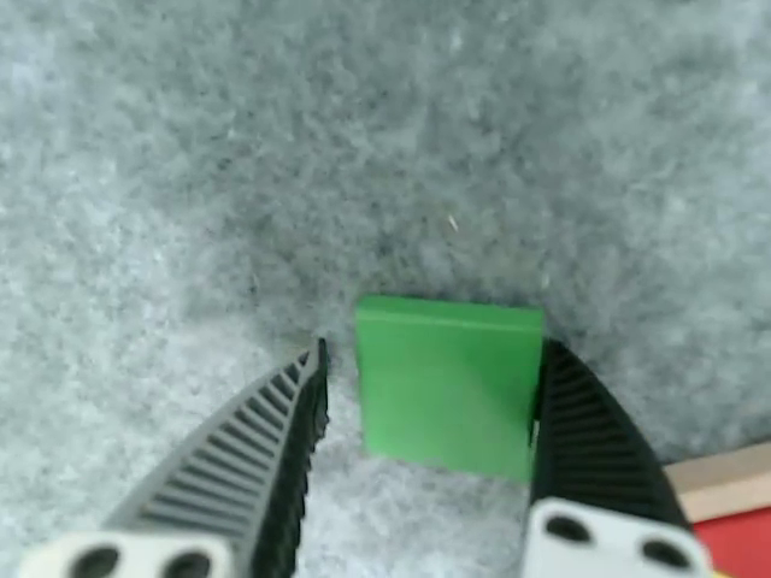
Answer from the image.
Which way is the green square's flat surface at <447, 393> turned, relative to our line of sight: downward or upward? Down.
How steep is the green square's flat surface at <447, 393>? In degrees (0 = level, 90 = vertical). 9 deg.
